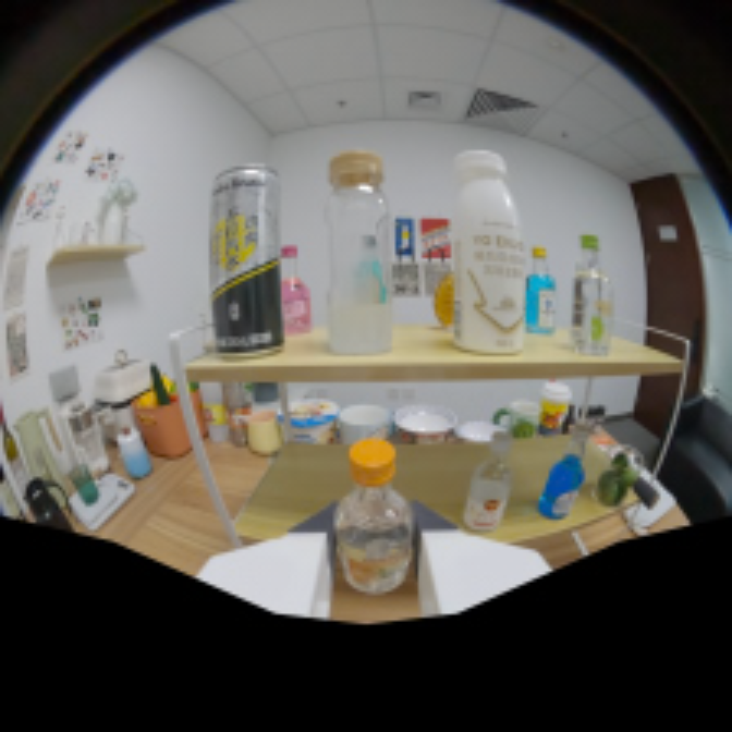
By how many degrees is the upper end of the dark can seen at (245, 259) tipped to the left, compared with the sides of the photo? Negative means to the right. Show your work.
Ends: upper (244, 166); lower (256, 355)
Result: 4
